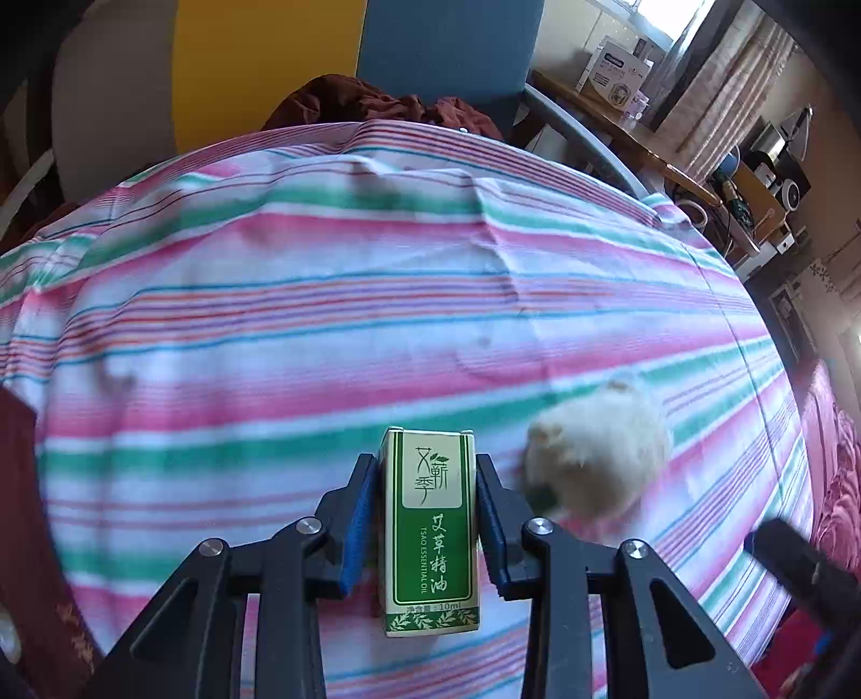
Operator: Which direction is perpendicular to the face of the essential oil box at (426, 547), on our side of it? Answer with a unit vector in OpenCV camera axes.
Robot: [0.13, -0.60, -0.79]
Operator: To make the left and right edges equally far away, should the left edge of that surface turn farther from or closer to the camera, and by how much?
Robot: turn it 7° farther from the camera
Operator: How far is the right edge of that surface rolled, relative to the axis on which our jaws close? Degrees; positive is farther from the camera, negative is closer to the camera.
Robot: 6
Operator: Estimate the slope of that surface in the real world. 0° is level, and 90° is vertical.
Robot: 11°
